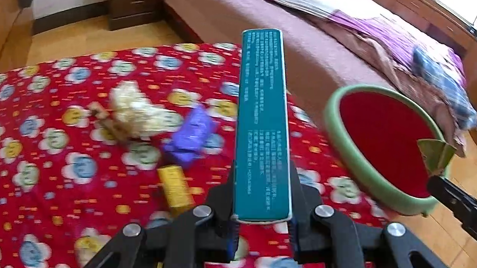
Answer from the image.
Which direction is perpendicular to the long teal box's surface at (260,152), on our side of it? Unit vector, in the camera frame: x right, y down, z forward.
x=-0.15, y=-0.35, z=-0.92

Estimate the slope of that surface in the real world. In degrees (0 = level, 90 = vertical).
26°.

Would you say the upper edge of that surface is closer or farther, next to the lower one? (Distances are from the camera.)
Farther.

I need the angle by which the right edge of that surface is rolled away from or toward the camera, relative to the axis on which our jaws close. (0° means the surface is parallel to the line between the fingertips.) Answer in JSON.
{"direction": "toward", "degrees": 3}

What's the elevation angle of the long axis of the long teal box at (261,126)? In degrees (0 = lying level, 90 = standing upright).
20°.

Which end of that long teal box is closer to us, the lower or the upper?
Lower.

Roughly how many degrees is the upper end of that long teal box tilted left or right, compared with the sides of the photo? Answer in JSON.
{"direction": "none", "degrees": 0}

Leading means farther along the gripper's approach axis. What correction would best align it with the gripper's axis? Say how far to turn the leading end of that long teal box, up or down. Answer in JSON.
{"turn": "down", "degrees": 47}

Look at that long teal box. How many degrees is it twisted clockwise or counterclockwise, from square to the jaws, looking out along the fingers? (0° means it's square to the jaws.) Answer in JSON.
{"direction": "counterclockwise", "degrees": 1}

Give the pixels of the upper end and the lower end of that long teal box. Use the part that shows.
(262,28) and (262,224)

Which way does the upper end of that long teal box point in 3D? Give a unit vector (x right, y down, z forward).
x=0.04, y=-0.94, z=0.35

